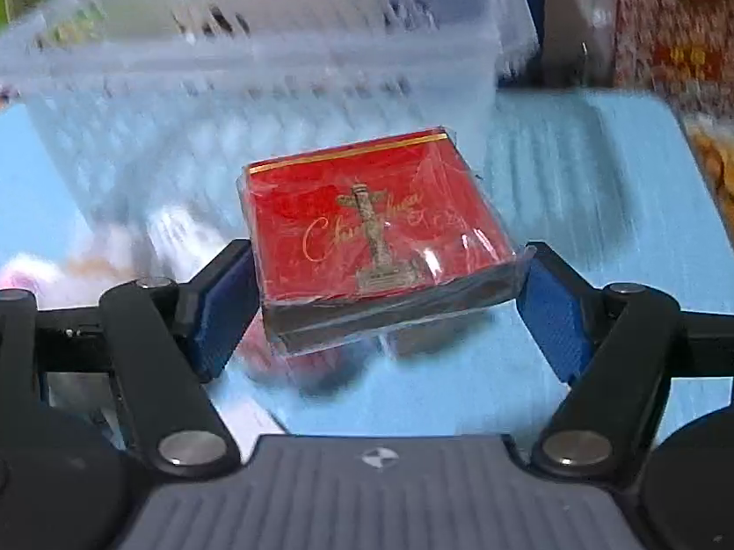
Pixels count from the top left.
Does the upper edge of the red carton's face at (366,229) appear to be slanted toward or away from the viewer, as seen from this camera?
Away

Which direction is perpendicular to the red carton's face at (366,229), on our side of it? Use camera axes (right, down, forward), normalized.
[-0.03, -0.64, -0.77]

